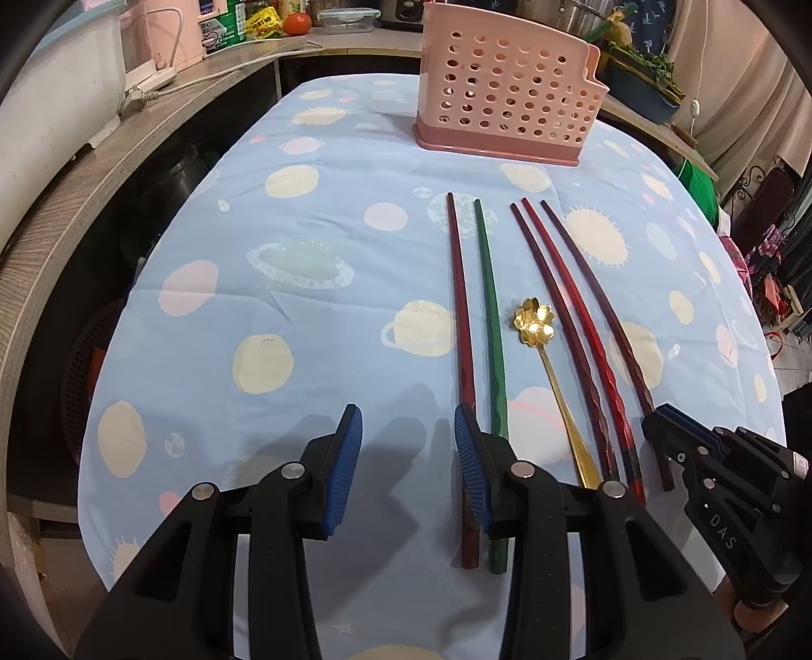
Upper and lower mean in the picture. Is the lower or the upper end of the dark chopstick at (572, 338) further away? Upper.
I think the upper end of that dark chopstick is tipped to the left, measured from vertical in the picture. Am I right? Yep.
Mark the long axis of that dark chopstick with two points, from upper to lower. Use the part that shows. (511, 204) and (611, 479)
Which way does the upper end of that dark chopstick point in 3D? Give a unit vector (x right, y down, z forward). [-0.14, -0.88, 0.46]
